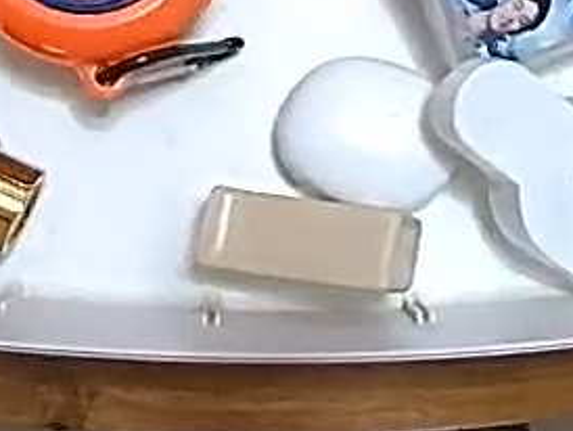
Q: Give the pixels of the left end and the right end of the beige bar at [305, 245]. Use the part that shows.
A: [194, 227] and [417, 259]
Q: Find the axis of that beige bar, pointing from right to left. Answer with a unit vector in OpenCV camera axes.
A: [-0.95, -0.16, 0.26]
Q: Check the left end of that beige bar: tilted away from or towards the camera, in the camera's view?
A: Away from the camera.
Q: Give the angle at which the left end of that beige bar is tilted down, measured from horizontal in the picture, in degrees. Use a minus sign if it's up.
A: -8
